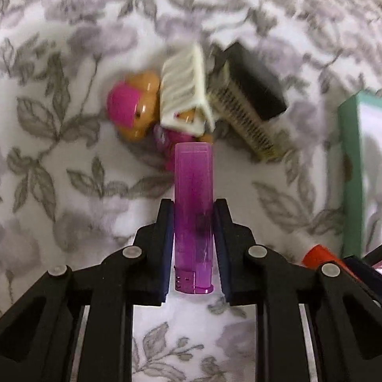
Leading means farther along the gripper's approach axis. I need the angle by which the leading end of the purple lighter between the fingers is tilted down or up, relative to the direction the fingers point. up by 63 deg
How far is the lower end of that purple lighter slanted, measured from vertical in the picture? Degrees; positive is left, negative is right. 0
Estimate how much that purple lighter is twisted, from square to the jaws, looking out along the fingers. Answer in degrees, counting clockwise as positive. 0
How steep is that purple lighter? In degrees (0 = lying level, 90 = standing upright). 6 deg
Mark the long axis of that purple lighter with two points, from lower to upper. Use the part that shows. 193,293 and 194,142
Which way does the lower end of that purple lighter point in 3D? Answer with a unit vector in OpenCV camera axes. [-0.01, 1.00, -0.01]
